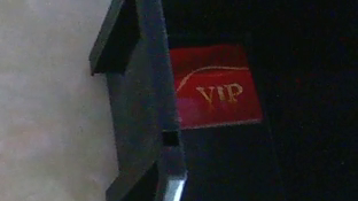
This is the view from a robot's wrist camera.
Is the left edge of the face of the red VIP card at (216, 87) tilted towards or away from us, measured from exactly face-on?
Towards.

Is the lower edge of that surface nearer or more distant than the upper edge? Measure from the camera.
Nearer.

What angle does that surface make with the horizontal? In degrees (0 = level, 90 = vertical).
1 deg.

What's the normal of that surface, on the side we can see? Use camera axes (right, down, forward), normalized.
(0.39, -0.50, -0.77)

